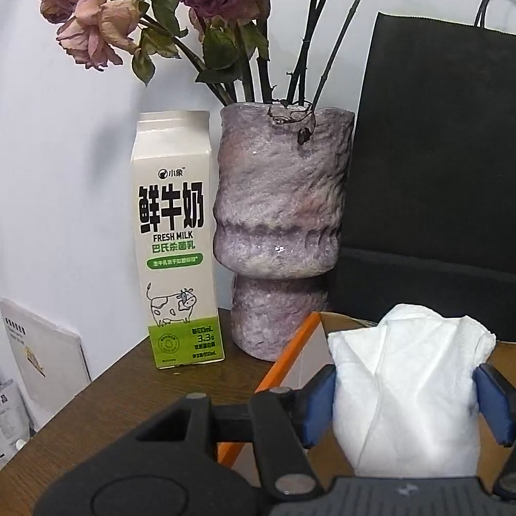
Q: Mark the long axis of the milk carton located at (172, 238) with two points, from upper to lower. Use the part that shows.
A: (176, 111) and (186, 365)
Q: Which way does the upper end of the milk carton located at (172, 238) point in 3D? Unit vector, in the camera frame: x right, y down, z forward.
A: [0.00, -0.96, -0.28]
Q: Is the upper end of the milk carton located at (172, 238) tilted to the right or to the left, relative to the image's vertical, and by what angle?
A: To the left by 2°.
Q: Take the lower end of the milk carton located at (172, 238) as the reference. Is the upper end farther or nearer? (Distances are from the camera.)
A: Nearer.
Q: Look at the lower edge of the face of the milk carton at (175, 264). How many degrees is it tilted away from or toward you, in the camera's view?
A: Away from me by 18°.
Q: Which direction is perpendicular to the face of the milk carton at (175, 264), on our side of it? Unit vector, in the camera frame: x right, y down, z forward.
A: [0.19, 0.29, -0.94]
